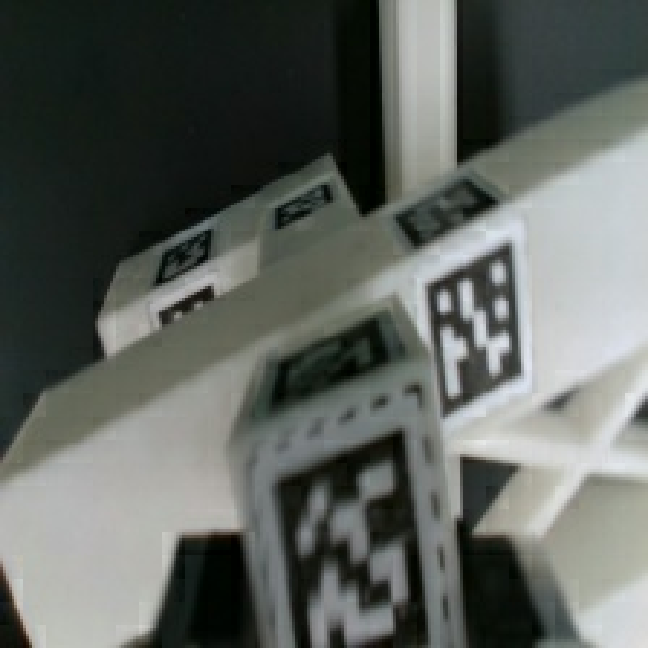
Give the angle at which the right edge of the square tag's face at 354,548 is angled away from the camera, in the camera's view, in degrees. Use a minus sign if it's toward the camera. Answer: 7
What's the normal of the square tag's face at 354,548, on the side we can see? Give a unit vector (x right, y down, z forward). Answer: [0.05, 0.03, -1.00]
